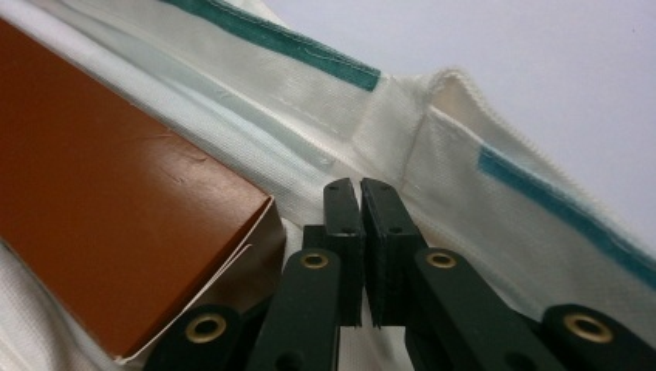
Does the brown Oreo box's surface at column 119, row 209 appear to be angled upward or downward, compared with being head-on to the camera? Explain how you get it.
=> Normal (right, down, forward): x=-0.01, y=-0.52, z=-0.85
Result: up
